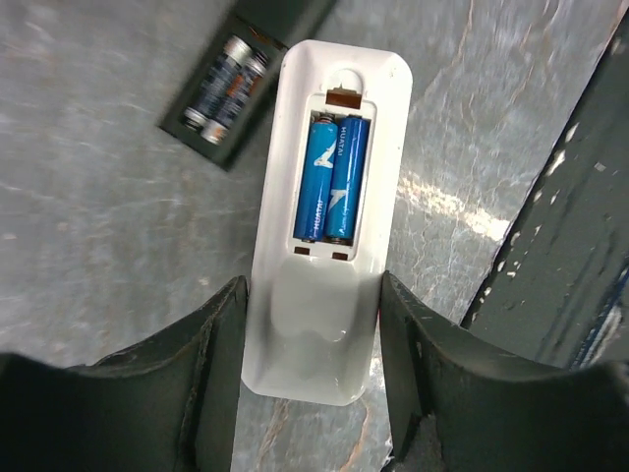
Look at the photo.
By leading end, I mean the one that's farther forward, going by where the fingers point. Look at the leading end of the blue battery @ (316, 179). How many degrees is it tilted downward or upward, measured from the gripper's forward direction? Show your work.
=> Ends: upper (325, 114); lower (308, 241)
Axis, lower to upper (right, down, forward): (0.14, -0.99, -0.01)
Fingers: (0.00, -0.76, 0.65)
Result: Upward by 41 degrees
